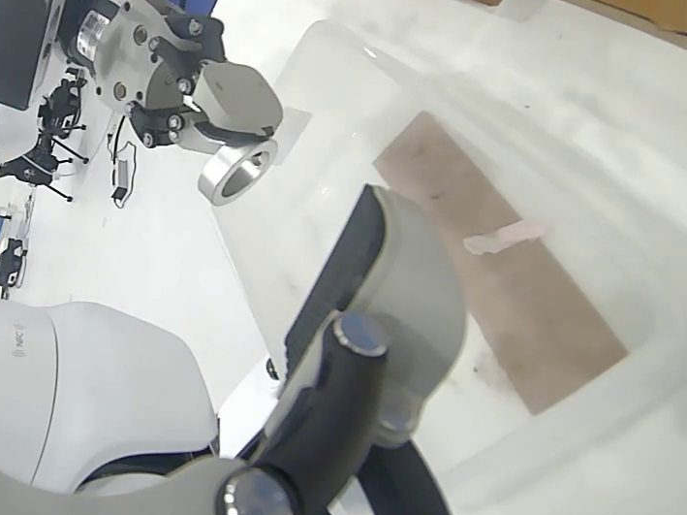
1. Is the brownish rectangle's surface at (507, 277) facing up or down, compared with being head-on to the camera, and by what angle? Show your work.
Normal (right, down, forward): x=-0.68, y=-0.17, z=-0.71
Result: 10° up
